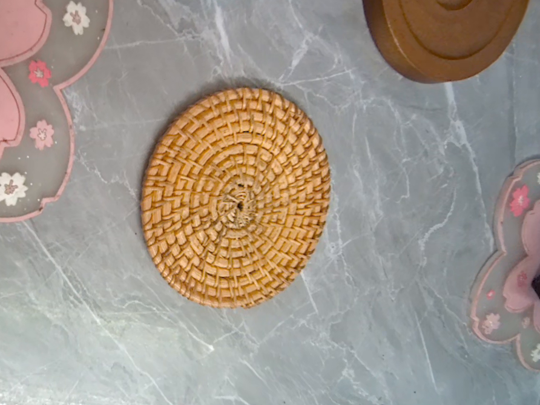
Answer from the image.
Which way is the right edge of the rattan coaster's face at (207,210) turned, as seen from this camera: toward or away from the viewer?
Away from the viewer
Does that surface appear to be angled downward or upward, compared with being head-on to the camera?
Downward
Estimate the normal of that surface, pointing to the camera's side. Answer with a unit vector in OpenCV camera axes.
(0.58, 0.16, -0.80)
